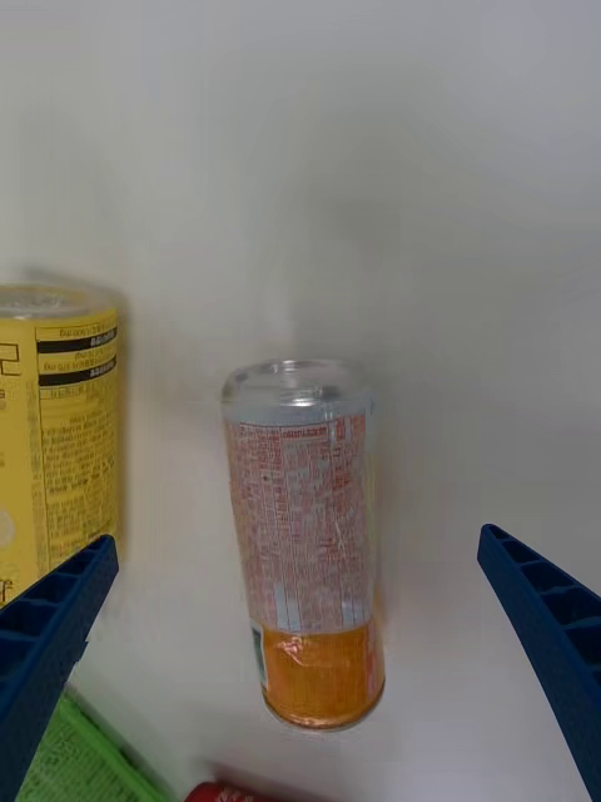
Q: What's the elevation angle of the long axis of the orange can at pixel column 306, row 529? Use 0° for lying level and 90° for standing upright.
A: 0°
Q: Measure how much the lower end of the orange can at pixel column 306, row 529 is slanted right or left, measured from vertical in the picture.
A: Right by 6°
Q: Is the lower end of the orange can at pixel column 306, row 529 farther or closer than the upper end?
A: Farther
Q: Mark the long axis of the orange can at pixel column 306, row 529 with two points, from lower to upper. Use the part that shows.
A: column 326, row 729 and column 290, row 360
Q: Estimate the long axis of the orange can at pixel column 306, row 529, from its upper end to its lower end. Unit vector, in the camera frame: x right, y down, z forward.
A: (0.09, 0.95, 0.29)
